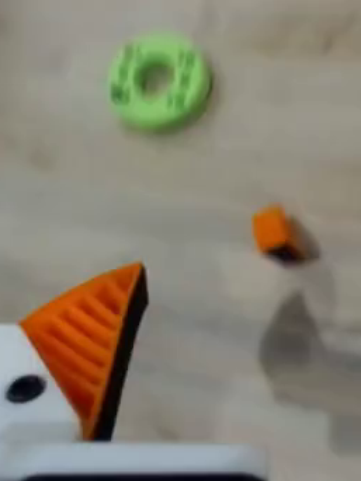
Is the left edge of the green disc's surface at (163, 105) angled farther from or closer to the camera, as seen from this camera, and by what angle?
Farther by 24 degrees

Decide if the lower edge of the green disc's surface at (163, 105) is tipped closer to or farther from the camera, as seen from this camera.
Closer

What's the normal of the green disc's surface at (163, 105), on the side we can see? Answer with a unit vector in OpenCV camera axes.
x=-0.34, y=-0.19, z=-0.92

